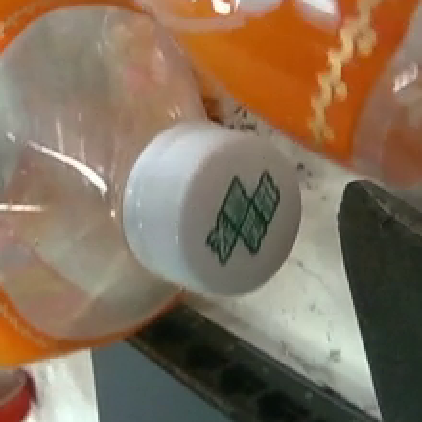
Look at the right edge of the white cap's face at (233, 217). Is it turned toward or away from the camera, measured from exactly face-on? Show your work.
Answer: Normal (right, down, forward): (0.62, 0.14, -0.77)
Result: Away.
